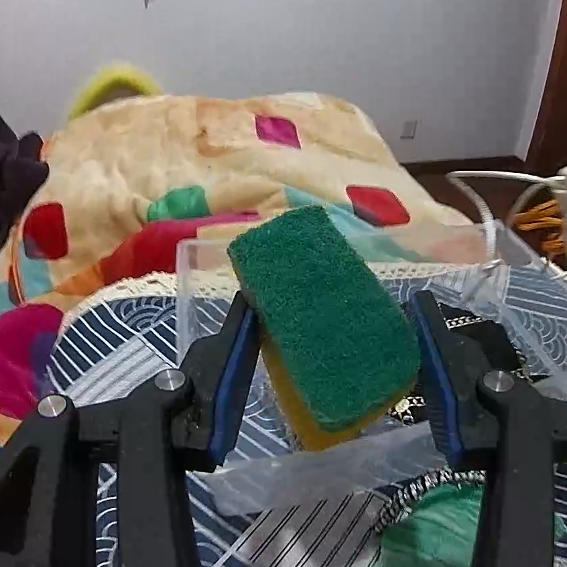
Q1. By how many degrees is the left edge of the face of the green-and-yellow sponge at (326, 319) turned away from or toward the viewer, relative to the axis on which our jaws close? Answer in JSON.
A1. {"direction": "away", "degrees": 2}

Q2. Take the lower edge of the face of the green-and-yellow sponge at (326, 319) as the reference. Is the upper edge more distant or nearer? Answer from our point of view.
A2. more distant

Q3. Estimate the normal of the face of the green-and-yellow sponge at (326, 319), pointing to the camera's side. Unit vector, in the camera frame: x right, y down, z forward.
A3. x=-0.14, y=-0.33, z=-0.93

